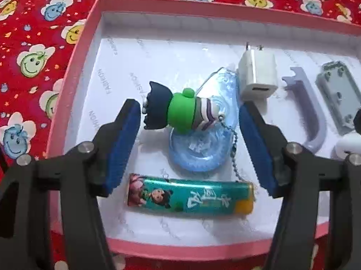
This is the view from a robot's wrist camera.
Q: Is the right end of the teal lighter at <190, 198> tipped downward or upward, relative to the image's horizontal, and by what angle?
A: Down by 5 deg
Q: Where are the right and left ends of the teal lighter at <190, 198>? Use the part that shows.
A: <253, 200> and <127, 188>
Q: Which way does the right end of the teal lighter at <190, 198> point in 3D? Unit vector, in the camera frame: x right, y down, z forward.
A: (0.99, 0.14, 0.03)
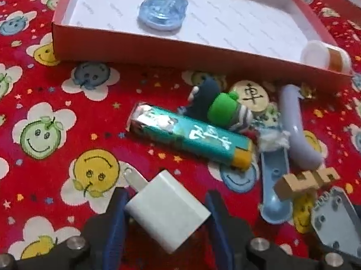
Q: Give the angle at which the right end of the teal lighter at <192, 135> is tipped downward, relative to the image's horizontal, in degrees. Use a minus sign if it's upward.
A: 20
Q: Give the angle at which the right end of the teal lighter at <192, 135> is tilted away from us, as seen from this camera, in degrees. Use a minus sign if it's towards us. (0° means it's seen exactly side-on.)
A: 7
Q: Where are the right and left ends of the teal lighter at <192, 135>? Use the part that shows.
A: <253, 157> and <130, 113>
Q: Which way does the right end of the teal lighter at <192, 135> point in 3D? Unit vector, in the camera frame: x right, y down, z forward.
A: (0.94, 0.34, 0.07)
